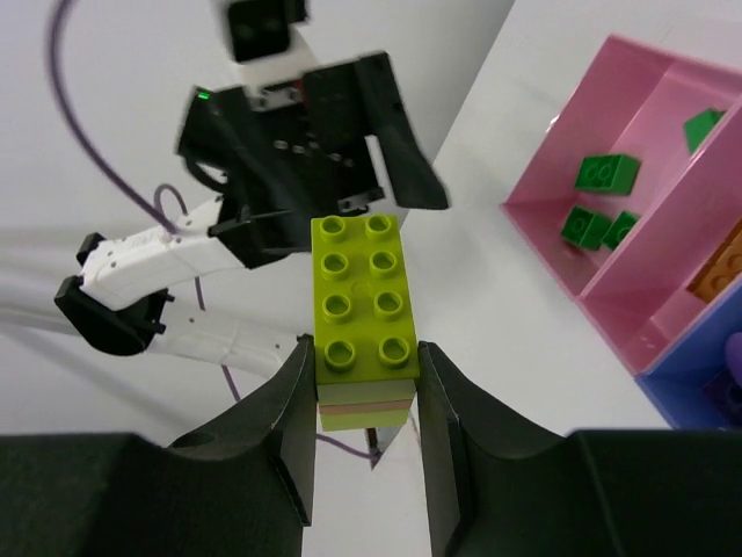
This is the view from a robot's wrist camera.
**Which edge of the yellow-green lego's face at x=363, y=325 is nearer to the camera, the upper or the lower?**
Lower

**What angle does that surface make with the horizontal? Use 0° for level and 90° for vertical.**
63 deg

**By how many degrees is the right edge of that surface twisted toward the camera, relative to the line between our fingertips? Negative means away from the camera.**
1

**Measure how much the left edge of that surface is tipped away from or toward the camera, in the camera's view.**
3 deg away

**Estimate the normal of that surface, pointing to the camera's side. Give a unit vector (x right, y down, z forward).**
(-0.02, -0.59, -0.80)

